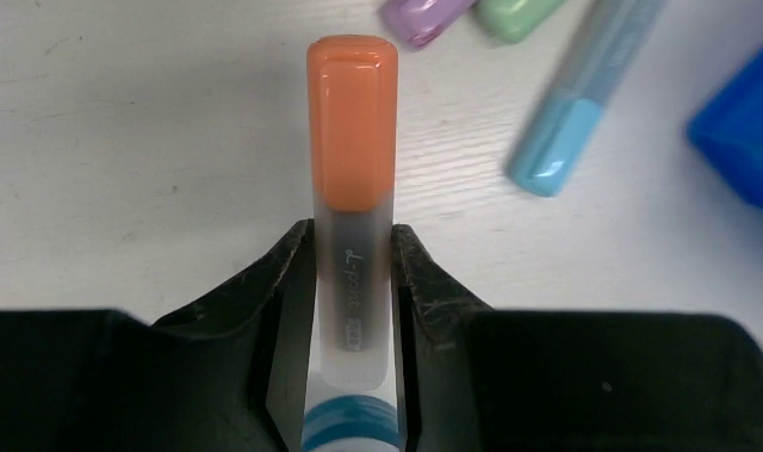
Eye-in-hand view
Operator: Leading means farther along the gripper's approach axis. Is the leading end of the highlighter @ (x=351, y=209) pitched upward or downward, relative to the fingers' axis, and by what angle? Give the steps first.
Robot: Ends: upper (x=348, y=36); lower (x=354, y=390)
Axis, lower to upper (right, down, forward): x=0.02, y=-0.85, z=-0.52
Fingers: x=0.00, y=-0.83, z=0.56
Result: Upward by 65°
